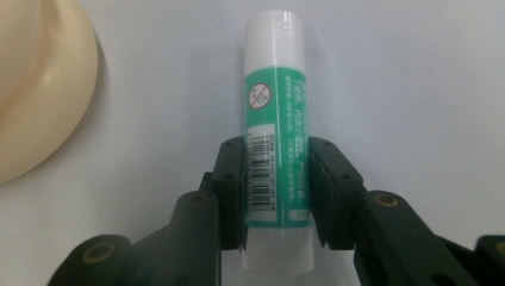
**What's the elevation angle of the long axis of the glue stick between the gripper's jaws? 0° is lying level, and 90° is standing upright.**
2°.

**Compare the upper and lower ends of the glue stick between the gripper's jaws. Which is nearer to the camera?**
Lower.

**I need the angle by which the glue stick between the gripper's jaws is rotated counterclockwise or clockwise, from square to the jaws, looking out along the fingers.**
0°.

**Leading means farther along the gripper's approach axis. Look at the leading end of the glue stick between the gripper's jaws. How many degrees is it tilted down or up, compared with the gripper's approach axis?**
Up by 57°.

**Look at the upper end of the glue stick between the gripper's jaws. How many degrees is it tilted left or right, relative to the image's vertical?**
Left by 1°.

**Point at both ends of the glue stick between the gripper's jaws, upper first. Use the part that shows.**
(274, 10) and (280, 274)

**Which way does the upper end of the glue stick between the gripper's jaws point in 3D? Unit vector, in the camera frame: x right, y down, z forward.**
(0.01, -0.97, 0.26)

